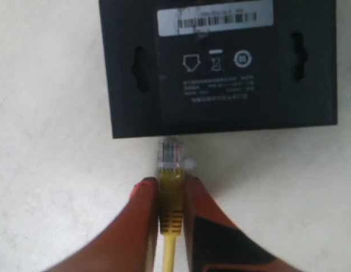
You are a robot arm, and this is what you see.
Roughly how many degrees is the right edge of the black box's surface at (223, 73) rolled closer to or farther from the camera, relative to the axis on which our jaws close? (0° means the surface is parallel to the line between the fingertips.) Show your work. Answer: Normal (right, down, forward): (-0.05, 0.16, -0.99)
Line between the fingertips: (1.00, 0.00, 0.03)
Result: 4° closer to the camera
